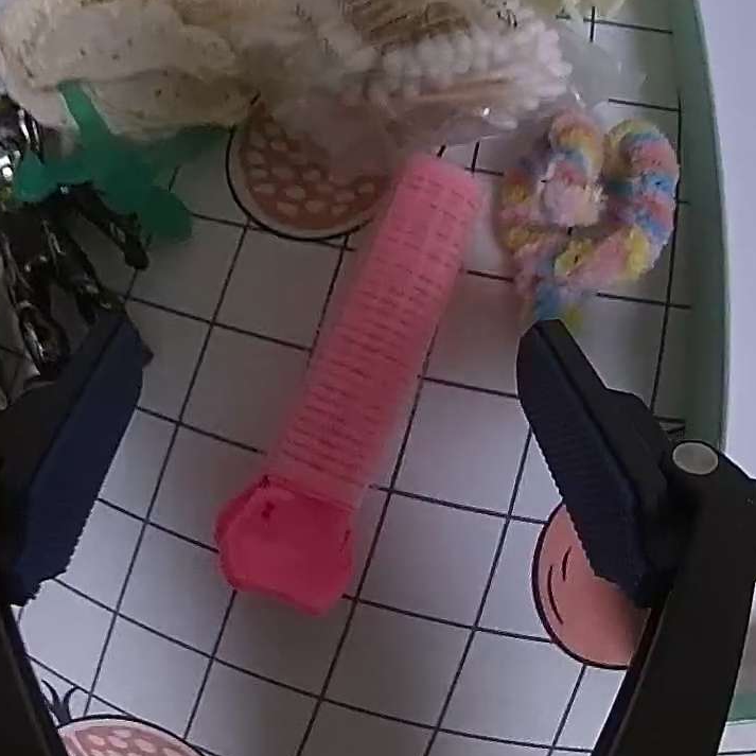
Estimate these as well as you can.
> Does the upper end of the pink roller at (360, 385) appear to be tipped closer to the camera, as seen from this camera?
No
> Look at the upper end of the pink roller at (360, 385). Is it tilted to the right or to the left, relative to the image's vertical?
To the right
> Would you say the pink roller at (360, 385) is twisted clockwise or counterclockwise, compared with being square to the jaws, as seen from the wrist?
Clockwise
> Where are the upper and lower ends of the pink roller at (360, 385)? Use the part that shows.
(448, 162) and (262, 600)
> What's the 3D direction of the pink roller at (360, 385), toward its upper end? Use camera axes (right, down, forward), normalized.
x=0.37, y=-0.92, z=0.15
